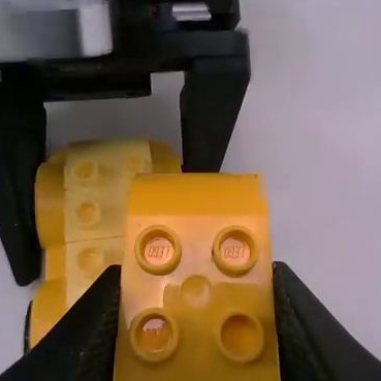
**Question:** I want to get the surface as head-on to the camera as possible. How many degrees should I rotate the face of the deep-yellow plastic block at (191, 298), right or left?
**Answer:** turn it left by 3°

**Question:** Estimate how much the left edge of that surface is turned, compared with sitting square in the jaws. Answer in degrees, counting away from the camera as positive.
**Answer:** -4

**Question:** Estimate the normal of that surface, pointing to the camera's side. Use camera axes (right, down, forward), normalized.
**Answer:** [0.05, -0.25, -0.97]

